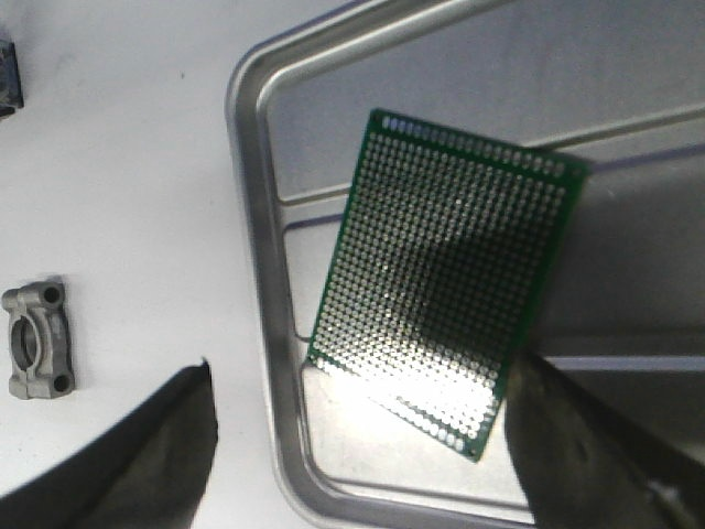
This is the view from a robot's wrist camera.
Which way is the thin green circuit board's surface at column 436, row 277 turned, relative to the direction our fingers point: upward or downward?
Up.
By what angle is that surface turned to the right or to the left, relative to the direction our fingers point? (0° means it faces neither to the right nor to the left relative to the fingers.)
Left by 34°.
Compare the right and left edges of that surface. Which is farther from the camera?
Left.
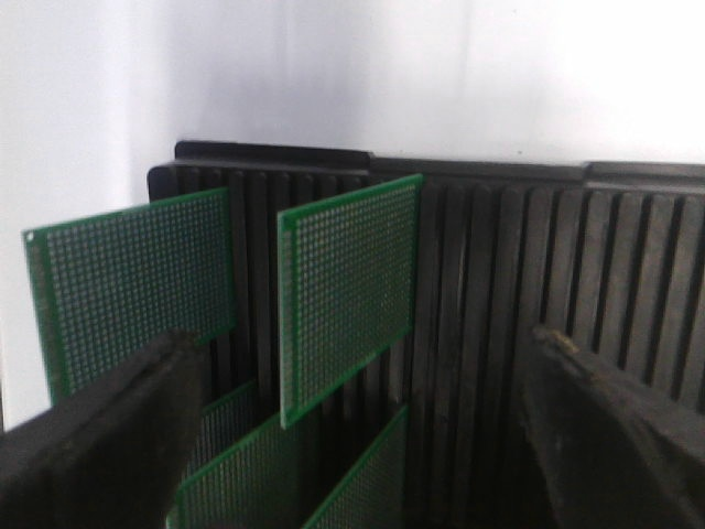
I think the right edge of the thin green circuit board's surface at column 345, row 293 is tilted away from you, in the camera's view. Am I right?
Yes.
